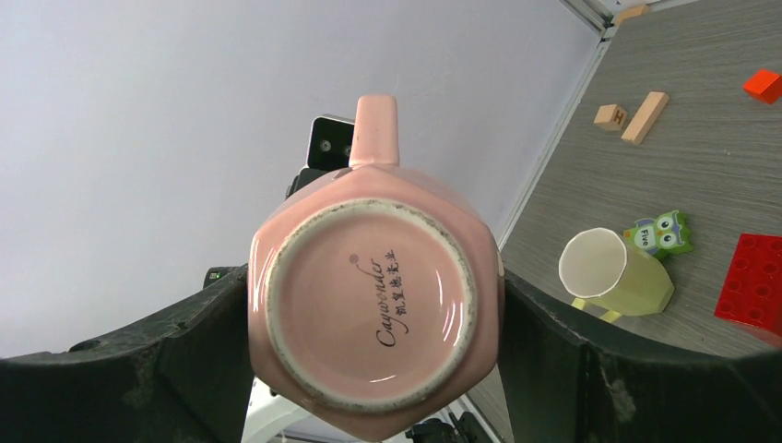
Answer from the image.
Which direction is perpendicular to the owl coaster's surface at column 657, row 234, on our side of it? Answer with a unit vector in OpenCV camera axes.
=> [-0.84, -0.38, -0.40]
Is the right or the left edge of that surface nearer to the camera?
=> right
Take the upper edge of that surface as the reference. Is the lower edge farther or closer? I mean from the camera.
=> closer
